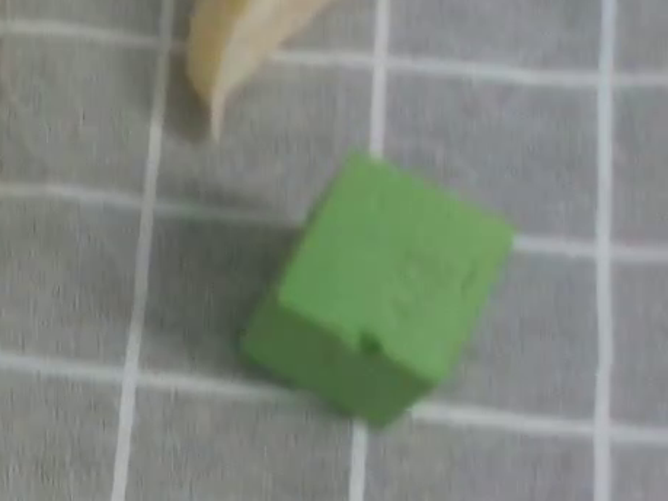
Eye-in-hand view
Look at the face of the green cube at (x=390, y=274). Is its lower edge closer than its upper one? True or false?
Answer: True.
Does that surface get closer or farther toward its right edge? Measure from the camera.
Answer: Farther.
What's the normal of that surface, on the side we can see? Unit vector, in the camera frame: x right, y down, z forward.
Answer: (0.25, -0.38, -0.89)
